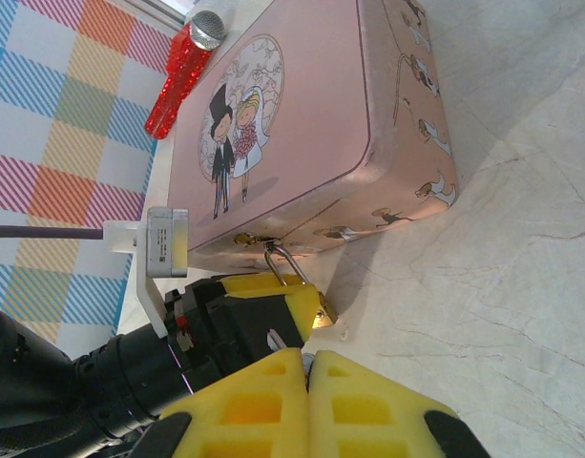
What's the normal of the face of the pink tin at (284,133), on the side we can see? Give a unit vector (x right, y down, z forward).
(-0.75, -0.20, -0.63)

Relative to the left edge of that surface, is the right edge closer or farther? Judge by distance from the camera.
Closer.

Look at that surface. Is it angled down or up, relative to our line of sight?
Up.

